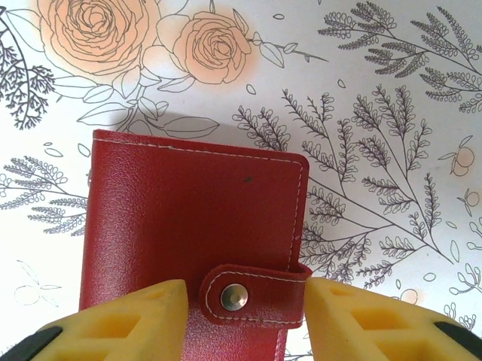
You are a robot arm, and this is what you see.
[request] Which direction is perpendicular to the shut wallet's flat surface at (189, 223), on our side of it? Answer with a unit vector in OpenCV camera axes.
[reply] x=0.10, y=0.11, z=-0.99
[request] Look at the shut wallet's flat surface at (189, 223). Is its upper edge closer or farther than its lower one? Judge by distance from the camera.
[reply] closer
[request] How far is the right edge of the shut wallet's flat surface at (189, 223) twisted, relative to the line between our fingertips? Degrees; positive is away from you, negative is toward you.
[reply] 6
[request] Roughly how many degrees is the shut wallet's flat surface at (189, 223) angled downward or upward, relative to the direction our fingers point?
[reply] 19° up
